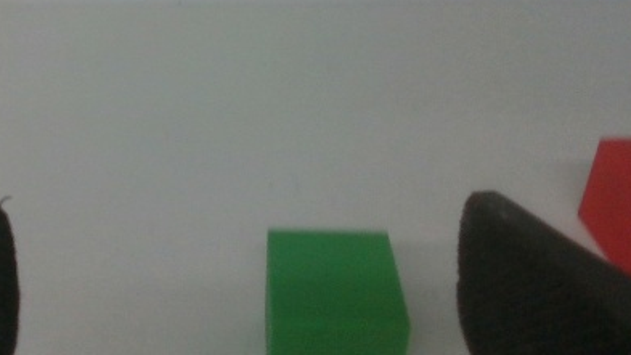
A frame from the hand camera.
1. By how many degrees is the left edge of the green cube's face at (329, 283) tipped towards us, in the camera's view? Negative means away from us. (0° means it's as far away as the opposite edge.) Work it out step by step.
Normal (right, down, forward): x=0.08, y=-0.78, z=-0.62
Result: 8
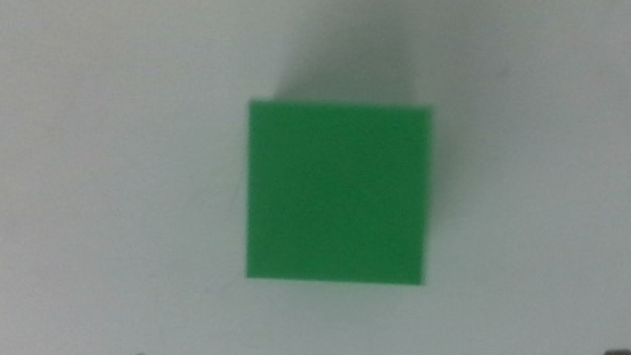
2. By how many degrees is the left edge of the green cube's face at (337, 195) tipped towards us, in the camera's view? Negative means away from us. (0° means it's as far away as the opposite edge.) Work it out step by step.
Normal (right, down, forward): x=-0.03, y=0.05, z=-1.00
Result: 0
